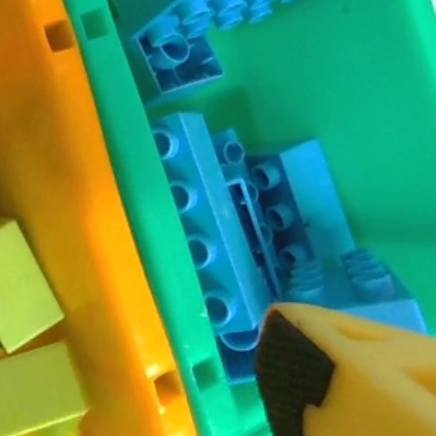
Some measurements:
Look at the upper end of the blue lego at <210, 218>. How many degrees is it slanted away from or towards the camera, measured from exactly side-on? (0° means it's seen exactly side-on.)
towards by 2 degrees

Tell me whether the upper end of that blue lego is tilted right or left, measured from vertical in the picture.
left

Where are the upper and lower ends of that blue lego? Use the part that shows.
<175, 113> and <248, 332>

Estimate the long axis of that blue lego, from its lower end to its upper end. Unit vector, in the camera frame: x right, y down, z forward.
(-0.28, -0.96, -0.04)

